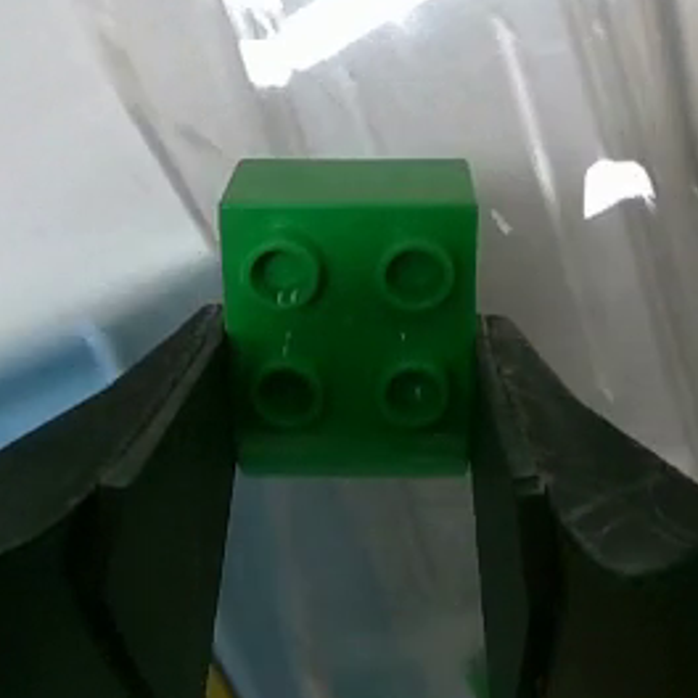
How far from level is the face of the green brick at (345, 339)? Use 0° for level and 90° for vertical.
15°.
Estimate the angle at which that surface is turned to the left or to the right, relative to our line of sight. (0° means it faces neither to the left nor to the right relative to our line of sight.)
Left by 3°.
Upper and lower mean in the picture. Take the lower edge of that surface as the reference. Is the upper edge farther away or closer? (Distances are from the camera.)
Closer.
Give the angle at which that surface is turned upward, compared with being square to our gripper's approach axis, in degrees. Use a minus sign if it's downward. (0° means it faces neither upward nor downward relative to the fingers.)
31
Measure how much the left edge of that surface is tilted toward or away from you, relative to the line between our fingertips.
0°.
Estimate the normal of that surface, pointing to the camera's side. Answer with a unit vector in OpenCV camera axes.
(-0.04, 0.44, -0.89)
